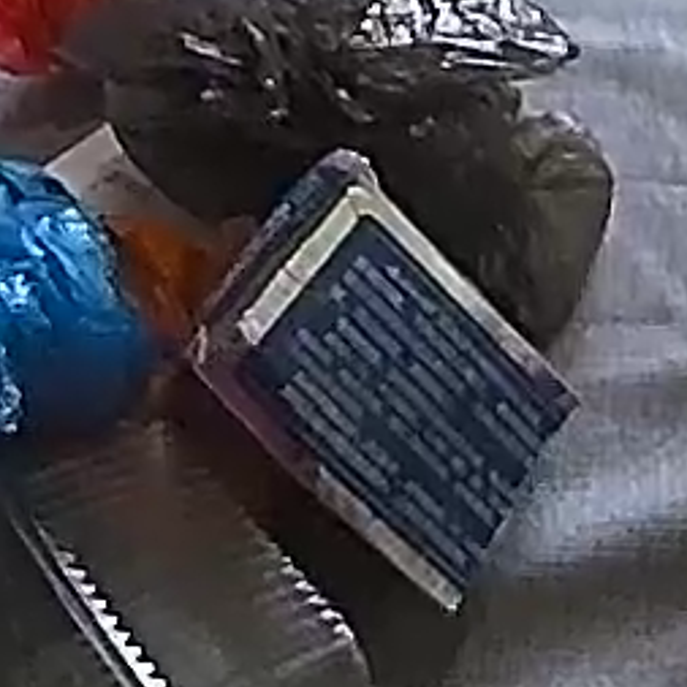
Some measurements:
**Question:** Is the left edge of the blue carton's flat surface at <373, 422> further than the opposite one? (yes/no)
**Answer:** no

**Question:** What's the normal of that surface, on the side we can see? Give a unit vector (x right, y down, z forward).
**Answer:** x=0.48, y=-0.15, z=-0.86

